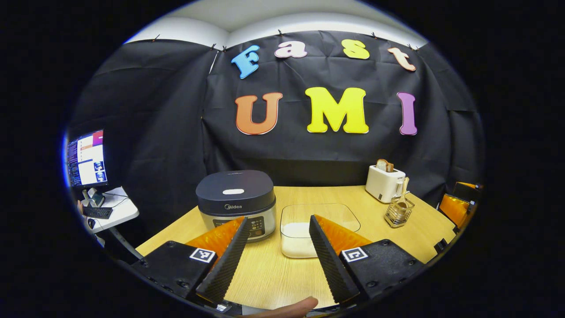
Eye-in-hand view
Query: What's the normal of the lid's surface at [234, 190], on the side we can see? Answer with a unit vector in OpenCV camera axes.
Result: (-0.01, -0.97, -0.23)
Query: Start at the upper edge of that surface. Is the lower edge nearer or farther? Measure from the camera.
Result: nearer
